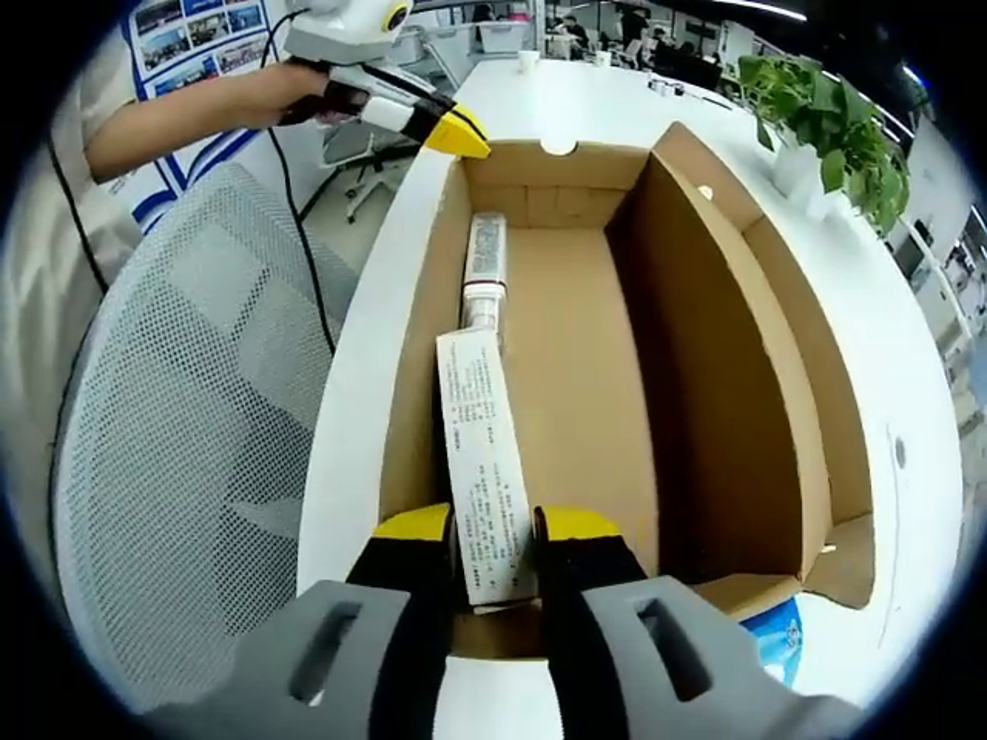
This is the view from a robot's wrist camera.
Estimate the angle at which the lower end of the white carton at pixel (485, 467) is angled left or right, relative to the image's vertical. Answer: 9° right
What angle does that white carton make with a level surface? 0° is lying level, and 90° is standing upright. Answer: 3°
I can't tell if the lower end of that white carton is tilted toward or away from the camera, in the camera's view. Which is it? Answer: Toward the camera
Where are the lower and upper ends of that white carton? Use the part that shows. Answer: (506, 602) and (466, 330)
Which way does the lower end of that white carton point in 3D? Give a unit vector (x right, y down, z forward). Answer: (0.15, 0.84, -0.52)
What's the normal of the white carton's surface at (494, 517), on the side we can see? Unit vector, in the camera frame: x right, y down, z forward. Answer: (-0.06, -0.55, -0.84)
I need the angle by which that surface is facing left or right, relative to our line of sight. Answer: 3° left
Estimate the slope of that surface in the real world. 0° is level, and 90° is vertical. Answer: 5°
